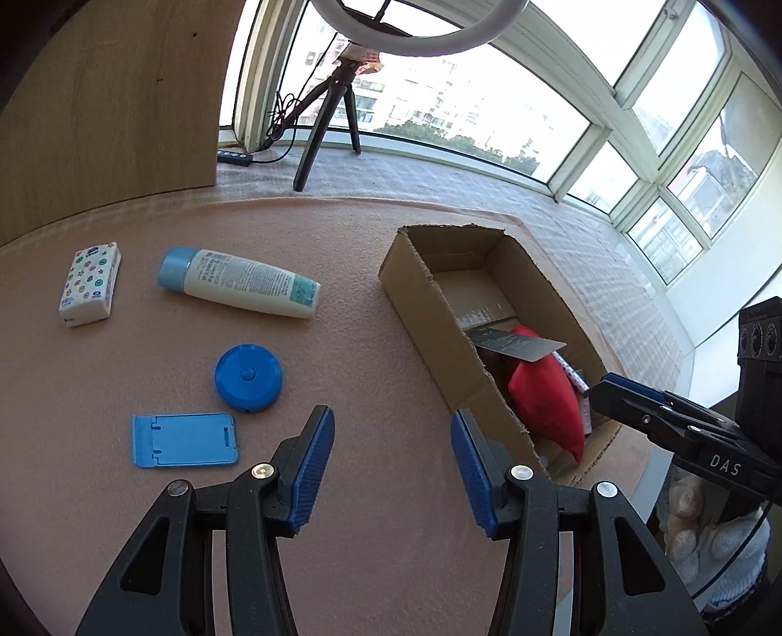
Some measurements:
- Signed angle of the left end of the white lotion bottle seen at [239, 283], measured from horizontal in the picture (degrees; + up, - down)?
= 14
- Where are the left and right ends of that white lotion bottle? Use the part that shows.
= [161, 264] and [318, 303]
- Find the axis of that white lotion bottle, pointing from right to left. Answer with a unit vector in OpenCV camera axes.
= [-0.92, -0.25, -0.30]
